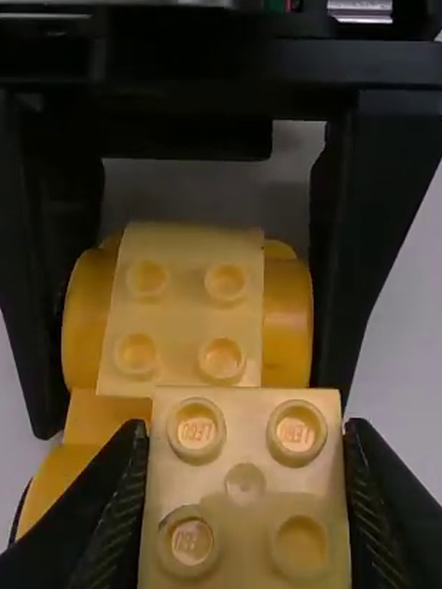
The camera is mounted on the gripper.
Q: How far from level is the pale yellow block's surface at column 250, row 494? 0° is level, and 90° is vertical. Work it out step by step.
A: Normal (right, down, forward): (-0.02, -0.47, -0.88)
Up: (0.00, -0.42, -0.91)
Result: 3 degrees
